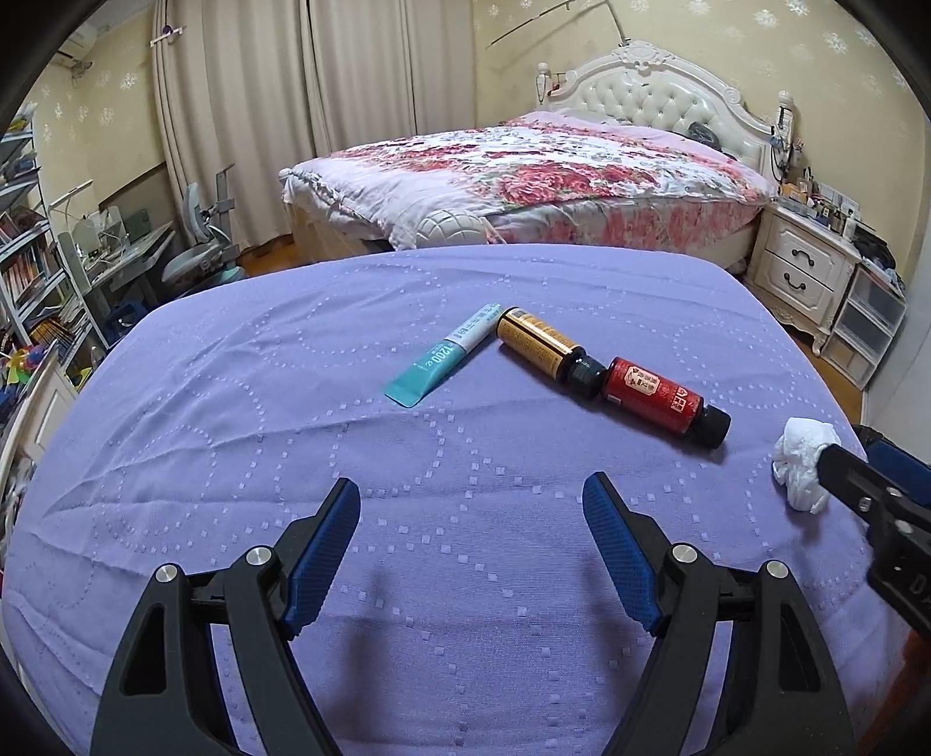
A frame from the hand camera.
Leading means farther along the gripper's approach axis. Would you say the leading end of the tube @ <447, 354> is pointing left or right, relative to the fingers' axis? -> Right
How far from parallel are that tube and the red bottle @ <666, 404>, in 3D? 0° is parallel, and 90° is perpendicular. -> 88°
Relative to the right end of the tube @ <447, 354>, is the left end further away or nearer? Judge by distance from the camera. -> Nearer
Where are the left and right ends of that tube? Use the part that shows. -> <393, 404> and <501, 306>
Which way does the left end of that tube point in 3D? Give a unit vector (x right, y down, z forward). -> (-0.65, 0.64, -0.41)
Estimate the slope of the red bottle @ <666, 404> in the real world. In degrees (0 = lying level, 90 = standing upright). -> 2°
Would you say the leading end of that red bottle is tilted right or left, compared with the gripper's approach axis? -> Left
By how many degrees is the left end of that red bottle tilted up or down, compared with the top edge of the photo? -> Up by 28°
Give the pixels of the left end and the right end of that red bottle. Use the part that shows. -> <606, 374> and <725, 437>
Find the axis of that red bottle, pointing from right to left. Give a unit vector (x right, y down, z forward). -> (-0.77, -0.42, 0.48)
